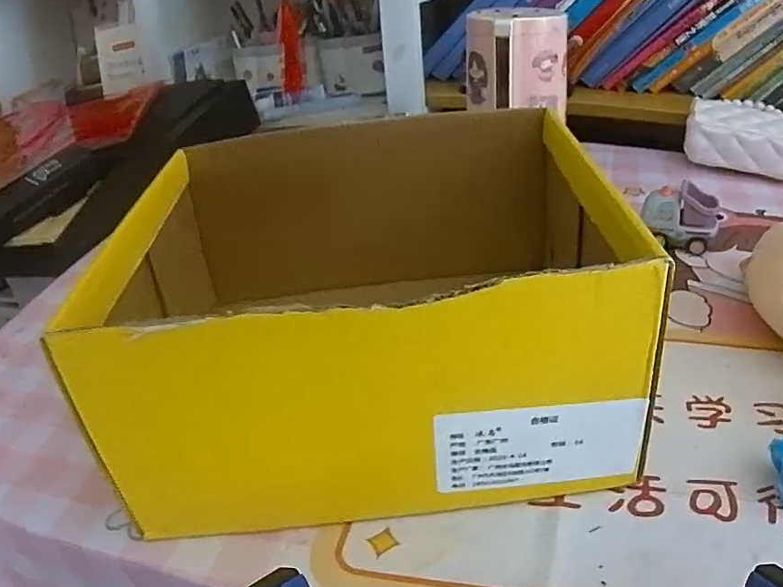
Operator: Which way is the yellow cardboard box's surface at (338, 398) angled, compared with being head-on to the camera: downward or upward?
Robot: downward
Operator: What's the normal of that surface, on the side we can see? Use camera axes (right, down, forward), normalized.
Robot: x=0.02, y=0.50, z=-0.86
